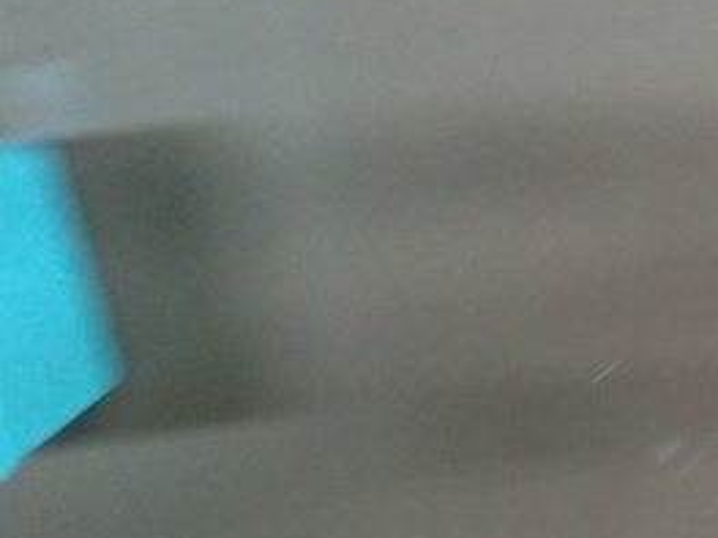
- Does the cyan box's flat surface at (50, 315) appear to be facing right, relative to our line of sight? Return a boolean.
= True
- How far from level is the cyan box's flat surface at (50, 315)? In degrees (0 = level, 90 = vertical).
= 86 degrees.
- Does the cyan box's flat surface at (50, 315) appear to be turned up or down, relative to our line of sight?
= Up.
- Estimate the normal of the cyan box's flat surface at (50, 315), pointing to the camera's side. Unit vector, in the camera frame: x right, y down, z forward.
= [0.94, -0.12, -0.31]
